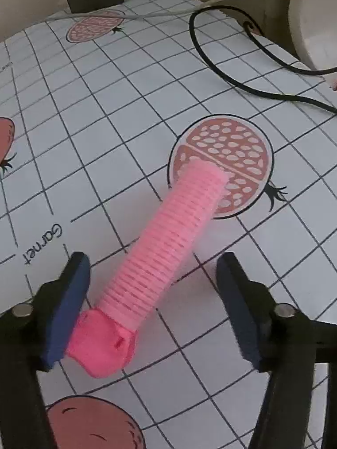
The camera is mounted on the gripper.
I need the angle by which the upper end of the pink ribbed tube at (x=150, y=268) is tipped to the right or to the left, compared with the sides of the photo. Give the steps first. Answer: Ends: upper (x=213, y=162); lower (x=81, y=370)
Result: Right by 32°.
